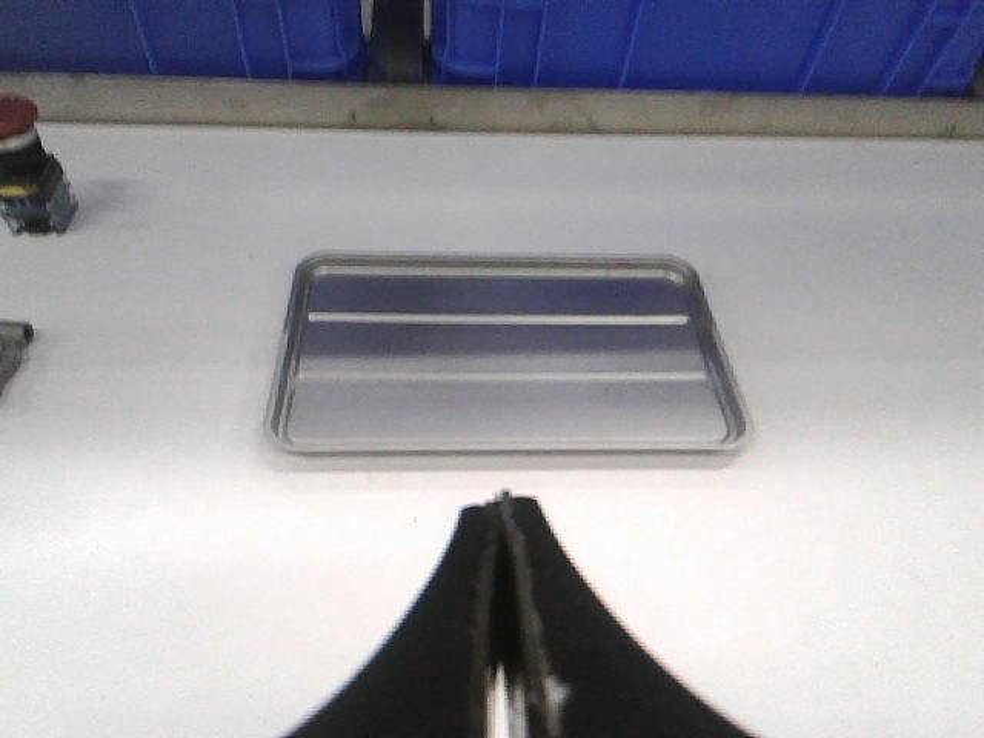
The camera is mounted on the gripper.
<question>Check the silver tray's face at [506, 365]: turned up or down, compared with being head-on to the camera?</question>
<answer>Up.</answer>
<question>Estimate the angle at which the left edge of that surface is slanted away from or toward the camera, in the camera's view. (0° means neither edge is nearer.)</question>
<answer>Toward by 6°.</answer>
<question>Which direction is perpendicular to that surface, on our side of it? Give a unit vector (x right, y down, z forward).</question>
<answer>(0.06, -0.67, -0.74)</answer>
